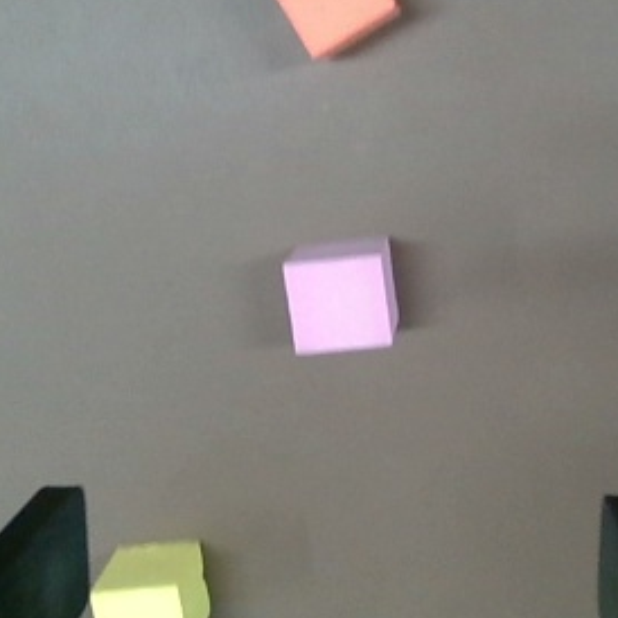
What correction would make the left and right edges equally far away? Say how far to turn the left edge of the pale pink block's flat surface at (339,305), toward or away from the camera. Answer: Turn it 7 deg toward the camera
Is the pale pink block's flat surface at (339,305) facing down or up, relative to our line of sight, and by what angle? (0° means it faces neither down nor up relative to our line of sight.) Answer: 16 deg down
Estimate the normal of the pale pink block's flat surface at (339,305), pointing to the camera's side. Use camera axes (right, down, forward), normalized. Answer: (-0.15, 0.27, -0.95)
